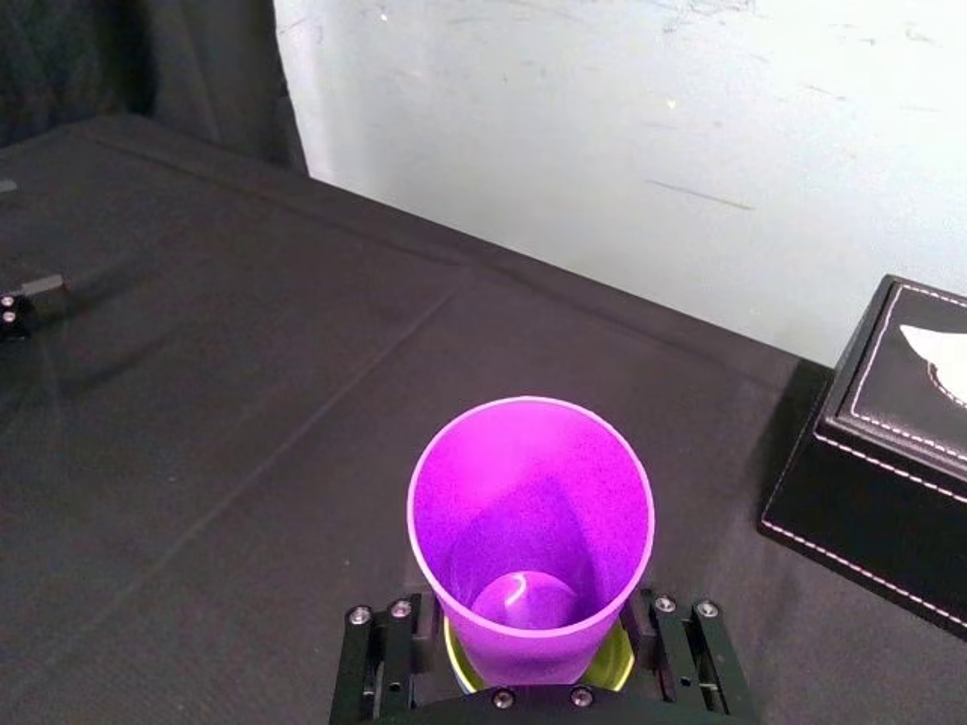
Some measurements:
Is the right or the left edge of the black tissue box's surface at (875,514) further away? the left edge
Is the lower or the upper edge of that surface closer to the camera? the upper edge
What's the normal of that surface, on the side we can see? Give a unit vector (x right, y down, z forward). [-0.59, 0.58, -0.56]
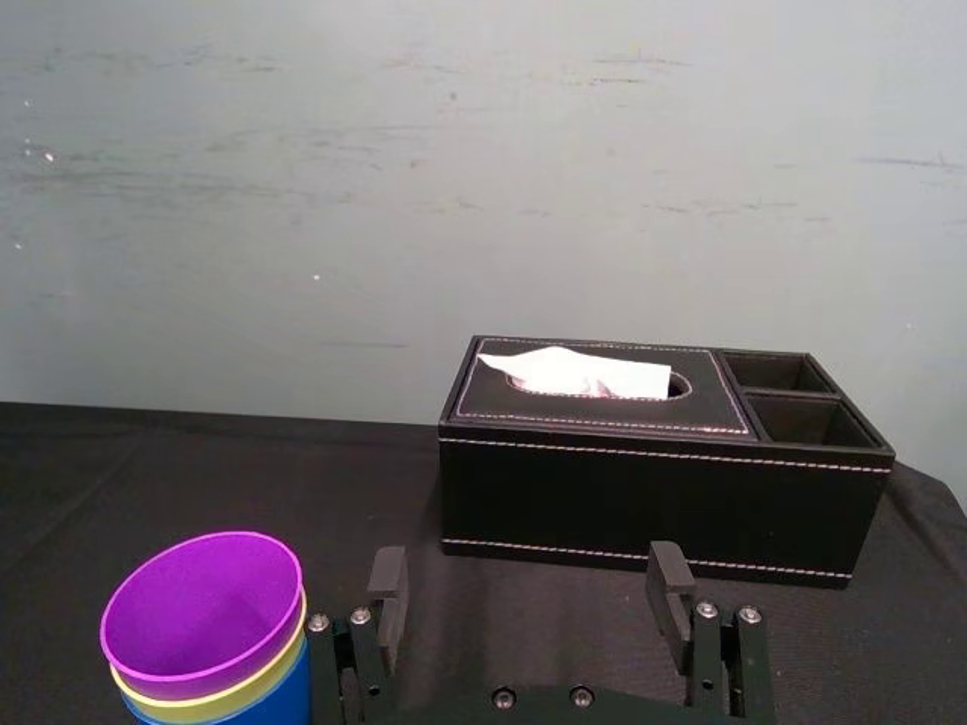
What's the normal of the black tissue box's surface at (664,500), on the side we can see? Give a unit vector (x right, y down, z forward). [-0.13, 0.43, -0.89]
